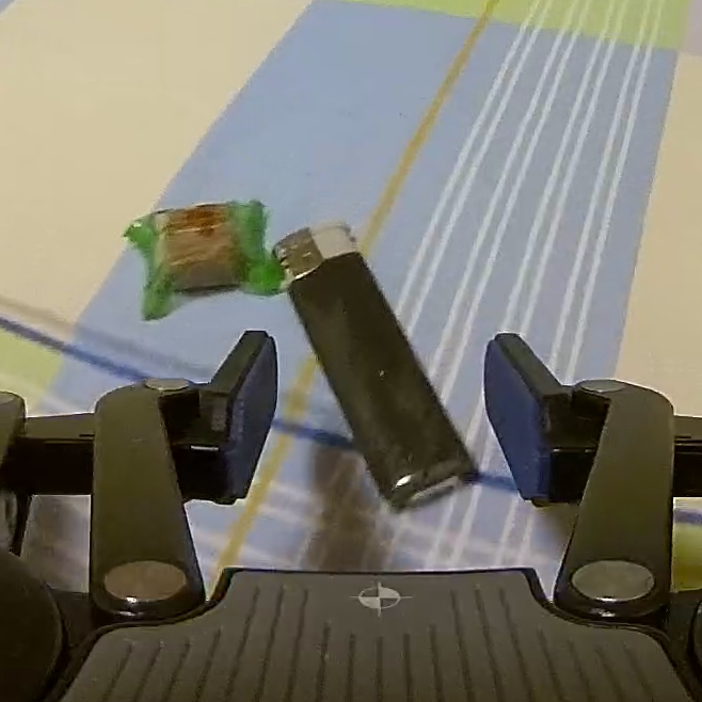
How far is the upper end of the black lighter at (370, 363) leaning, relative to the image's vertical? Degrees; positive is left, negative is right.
25
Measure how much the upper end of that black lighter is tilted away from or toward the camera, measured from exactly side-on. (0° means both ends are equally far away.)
Away by 30 degrees.
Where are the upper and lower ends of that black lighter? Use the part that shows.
(307, 226) and (434, 497)
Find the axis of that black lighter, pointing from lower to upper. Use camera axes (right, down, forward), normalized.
[-0.35, -0.78, 0.51]
